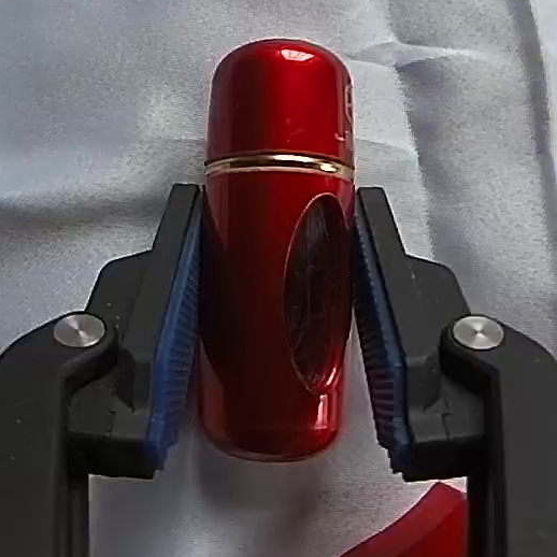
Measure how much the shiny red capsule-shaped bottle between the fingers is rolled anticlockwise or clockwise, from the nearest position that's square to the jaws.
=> Clockwise by 4°.
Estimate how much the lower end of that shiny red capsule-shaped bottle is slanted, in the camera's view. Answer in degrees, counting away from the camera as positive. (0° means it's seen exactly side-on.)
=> 1
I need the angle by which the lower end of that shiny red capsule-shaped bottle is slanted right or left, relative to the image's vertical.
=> Left by 4°.
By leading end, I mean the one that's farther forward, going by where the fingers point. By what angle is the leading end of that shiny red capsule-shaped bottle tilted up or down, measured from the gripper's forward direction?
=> Up by 57°.
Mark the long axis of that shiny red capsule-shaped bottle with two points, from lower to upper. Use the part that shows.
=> (262,461) and (288,39)
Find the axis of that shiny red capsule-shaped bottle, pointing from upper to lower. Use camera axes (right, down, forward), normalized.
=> [-0.06, 1.00, 0.05]
